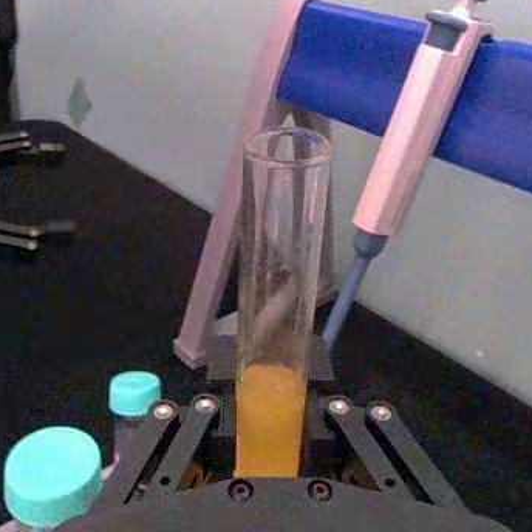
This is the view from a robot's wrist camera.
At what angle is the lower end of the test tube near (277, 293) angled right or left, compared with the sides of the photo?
Left by 4°.
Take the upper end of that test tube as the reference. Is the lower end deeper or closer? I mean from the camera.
Deeper.
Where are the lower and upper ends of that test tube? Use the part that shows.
(266, 478) and (288, 127)
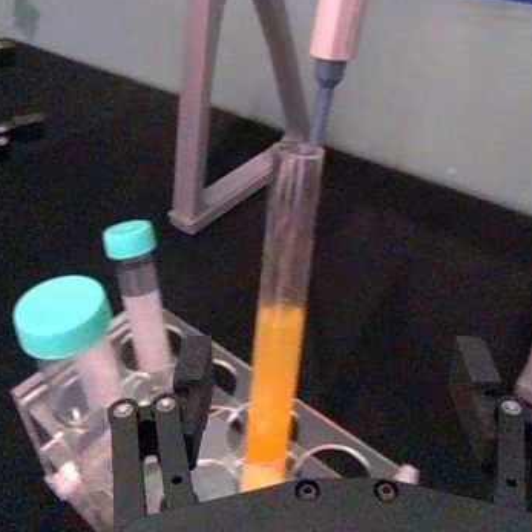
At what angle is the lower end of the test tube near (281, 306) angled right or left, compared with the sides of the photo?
Left by 6°.
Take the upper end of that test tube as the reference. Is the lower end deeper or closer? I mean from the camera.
Deeper.
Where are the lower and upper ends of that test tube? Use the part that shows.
(260, 491) and (300, 142)
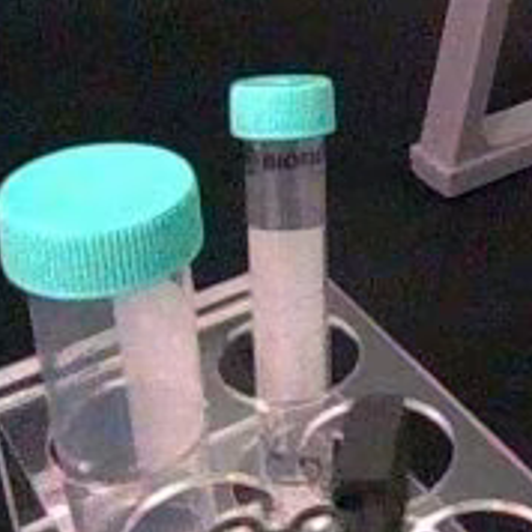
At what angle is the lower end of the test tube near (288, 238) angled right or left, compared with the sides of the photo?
0°.
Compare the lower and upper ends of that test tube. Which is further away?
Lower.
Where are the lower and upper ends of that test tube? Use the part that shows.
(289, 406) and (287, 75)
